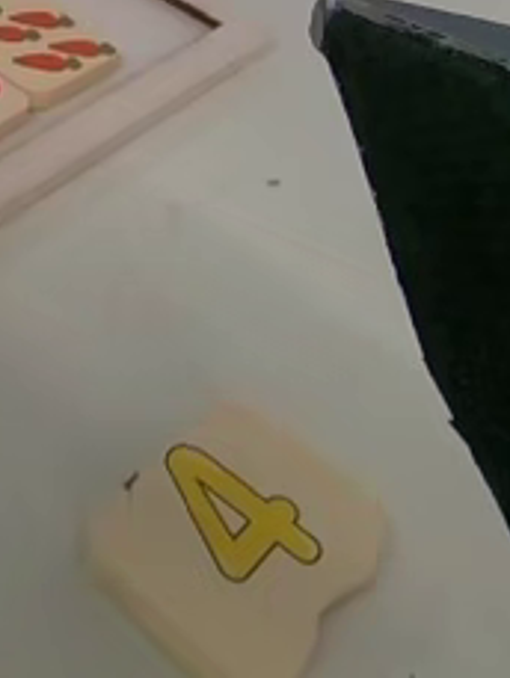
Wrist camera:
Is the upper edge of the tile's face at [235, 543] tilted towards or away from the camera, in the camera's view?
away from the camera
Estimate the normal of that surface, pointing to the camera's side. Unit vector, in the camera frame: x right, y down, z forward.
[0.29, -0.64, -0.71]
